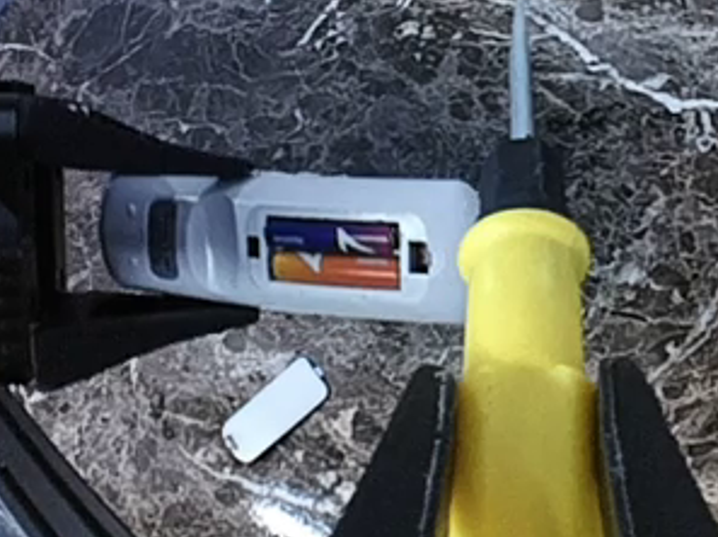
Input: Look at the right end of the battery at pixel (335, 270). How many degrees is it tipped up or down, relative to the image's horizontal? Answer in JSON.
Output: {"direction": "down", "degrees": 5}
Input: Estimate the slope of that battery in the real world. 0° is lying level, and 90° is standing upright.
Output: 12 degrees
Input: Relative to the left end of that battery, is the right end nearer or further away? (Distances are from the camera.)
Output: Nearer
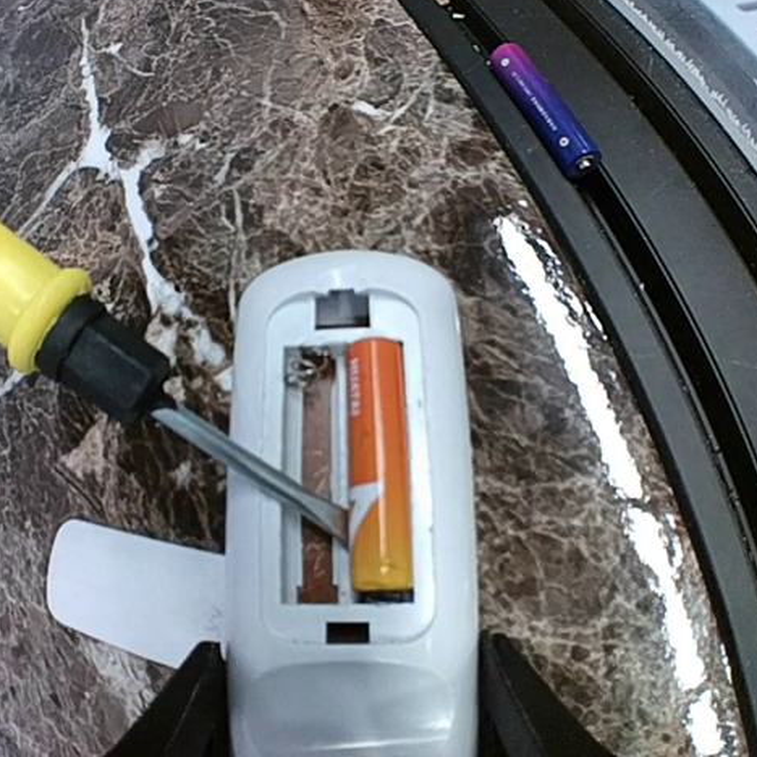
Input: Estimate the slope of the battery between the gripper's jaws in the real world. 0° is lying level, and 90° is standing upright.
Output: 4 degrees
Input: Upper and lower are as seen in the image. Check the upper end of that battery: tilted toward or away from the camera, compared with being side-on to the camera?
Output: Away
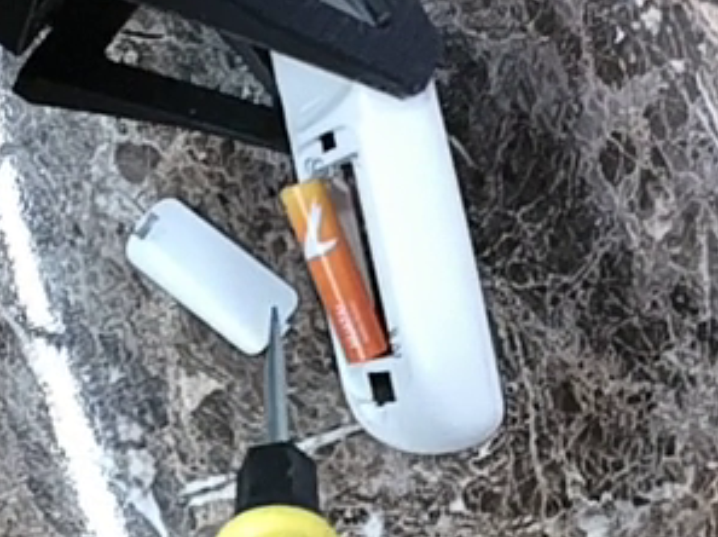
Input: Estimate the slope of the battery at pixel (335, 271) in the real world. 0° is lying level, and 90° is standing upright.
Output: 2 degrees
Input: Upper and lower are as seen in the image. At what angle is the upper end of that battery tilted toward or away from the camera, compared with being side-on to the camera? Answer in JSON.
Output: {"direction": "away", "degrees": 3}
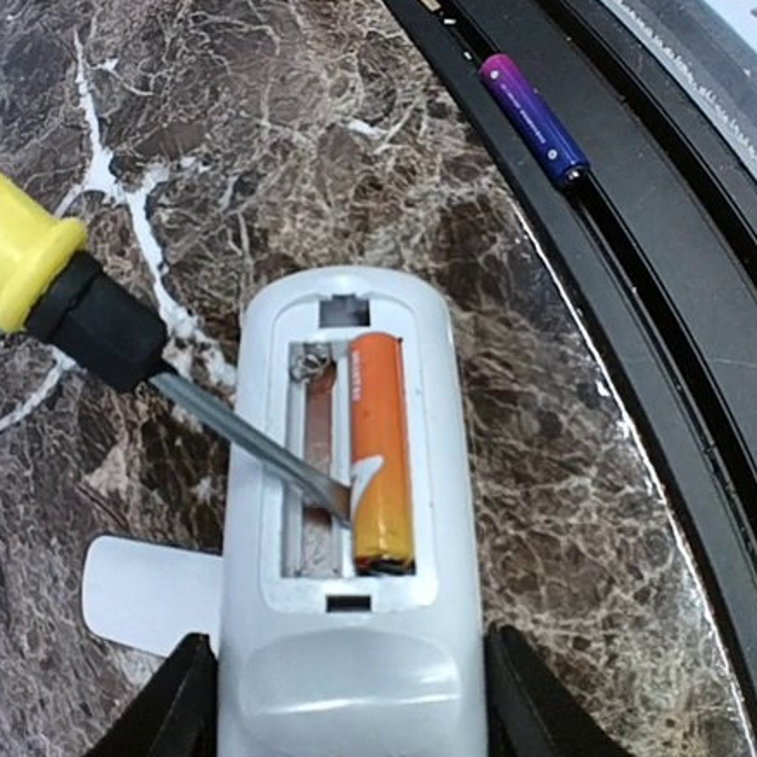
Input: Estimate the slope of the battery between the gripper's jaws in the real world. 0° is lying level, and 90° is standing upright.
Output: 15 degrees
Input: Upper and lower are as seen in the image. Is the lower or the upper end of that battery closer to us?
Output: The lower end
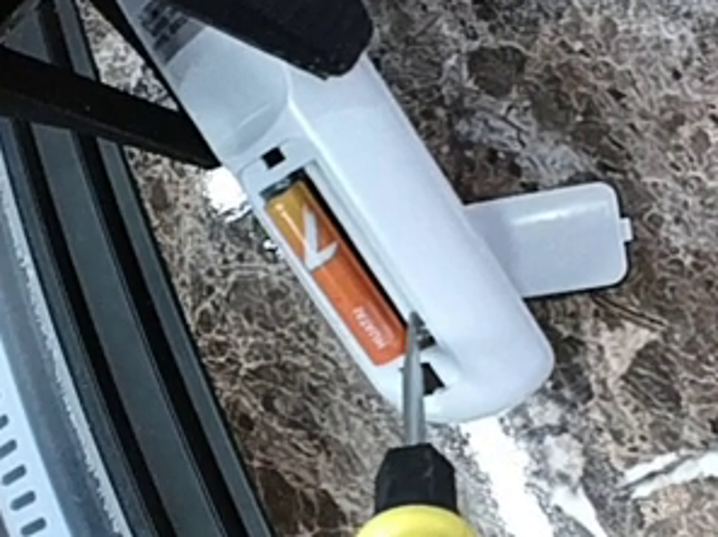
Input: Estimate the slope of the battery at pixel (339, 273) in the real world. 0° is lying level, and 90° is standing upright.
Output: 23 degrees
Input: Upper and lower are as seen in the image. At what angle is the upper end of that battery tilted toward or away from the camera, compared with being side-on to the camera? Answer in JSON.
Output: {"direction": "toward", "degrees": 8}
